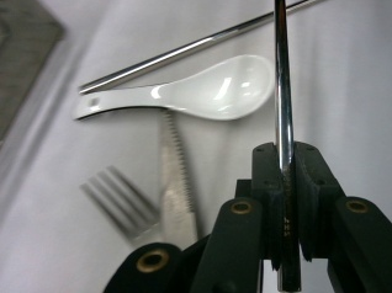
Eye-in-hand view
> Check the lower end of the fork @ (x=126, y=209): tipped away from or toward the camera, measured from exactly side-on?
toward
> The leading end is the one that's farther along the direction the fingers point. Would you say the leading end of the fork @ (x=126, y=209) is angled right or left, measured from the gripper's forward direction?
left
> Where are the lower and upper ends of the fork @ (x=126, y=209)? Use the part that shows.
(x=156, y=241) and (x=95, y=175)
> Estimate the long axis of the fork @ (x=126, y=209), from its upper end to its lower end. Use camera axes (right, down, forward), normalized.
(0.67, 0.60, -0.45)
